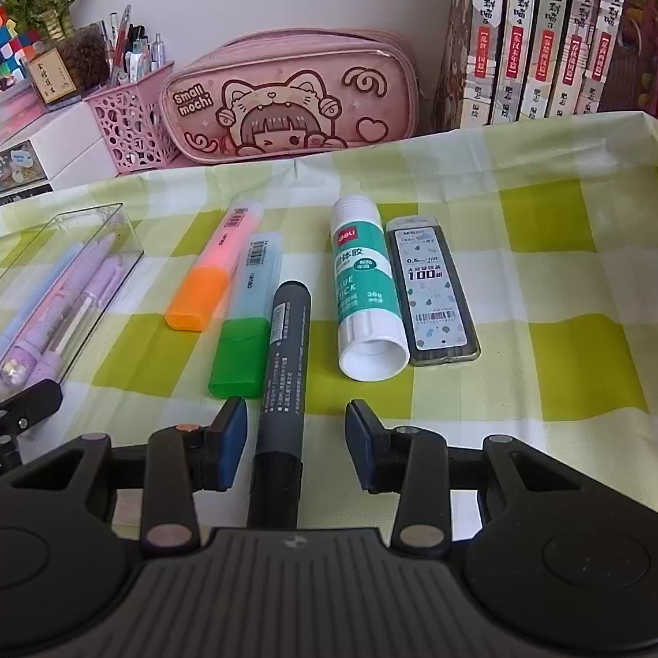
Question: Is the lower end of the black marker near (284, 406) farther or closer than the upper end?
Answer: Closer

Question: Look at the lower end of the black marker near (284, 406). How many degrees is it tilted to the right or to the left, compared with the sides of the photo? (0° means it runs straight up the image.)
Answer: Left by 3 deg

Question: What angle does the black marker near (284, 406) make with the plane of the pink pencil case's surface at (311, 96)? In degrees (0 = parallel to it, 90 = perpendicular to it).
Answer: 79 deg

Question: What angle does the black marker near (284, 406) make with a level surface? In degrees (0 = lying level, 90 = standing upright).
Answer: 9 deg

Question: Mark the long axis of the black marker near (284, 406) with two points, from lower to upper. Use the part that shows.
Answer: (277, 530) and (291, 281)

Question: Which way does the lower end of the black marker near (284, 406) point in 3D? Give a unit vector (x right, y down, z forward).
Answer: (0.04, 0.62, -0.79)

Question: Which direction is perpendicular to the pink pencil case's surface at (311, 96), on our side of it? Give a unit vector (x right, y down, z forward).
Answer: (-0.11, 0.71, -0.70)

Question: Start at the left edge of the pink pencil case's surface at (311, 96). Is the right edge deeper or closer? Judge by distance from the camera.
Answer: Closer

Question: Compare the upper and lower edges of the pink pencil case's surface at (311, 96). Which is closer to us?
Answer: Upper

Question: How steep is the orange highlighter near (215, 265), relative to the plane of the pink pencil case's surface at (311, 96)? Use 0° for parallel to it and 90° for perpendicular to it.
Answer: 86 deg

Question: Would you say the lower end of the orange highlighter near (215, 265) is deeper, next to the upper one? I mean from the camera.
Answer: No

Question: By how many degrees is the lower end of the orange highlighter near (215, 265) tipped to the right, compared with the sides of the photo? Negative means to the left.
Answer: -27

